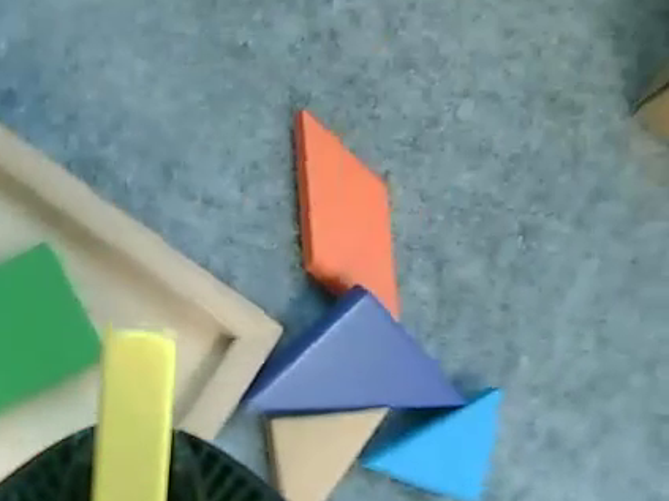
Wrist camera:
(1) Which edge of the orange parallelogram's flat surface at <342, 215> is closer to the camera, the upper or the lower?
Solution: Lower
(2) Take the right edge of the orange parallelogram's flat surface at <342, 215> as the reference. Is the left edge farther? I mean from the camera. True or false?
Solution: False
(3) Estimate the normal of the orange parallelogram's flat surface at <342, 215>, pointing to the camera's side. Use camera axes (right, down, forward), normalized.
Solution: [0.36, -0.29, -0.88]
